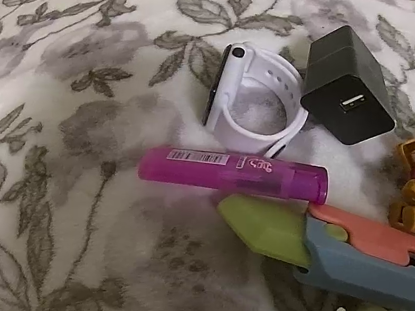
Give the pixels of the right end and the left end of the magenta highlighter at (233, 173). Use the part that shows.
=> (328, 190) and (138, 160)
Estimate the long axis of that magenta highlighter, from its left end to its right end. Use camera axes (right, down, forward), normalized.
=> (0.95, 0.15, -0.29)
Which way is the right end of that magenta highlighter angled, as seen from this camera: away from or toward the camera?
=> toward
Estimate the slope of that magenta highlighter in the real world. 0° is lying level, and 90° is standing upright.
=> 9°
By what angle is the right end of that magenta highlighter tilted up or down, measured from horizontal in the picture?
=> 9° down
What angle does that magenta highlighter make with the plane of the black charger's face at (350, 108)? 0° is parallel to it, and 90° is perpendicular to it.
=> 7°
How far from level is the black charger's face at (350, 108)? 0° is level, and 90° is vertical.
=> 81°
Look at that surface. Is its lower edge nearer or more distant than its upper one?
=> more distant
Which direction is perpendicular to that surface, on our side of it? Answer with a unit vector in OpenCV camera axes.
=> (-0.18, 0.77, -0.61)
